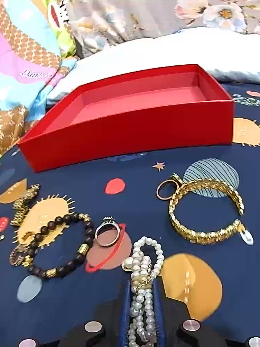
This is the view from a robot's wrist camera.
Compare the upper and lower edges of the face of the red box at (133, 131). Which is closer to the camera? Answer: upper
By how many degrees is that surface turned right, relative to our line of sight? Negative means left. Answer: -7
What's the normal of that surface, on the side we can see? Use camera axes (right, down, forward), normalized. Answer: [-0.11, 0.65, -0.75]
